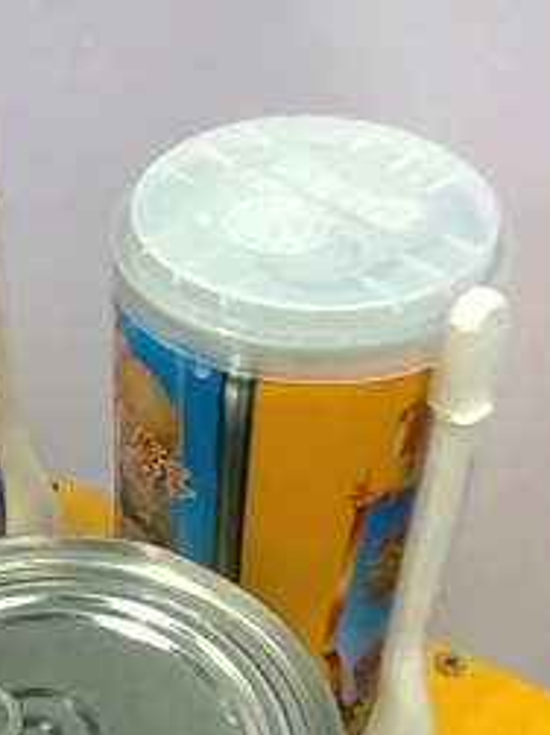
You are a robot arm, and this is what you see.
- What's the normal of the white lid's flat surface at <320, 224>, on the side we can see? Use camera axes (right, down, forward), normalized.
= [0.04, -0.77, -0.64]
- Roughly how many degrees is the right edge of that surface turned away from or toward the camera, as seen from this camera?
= away by 6 degrees
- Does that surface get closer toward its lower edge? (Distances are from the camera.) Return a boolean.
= true
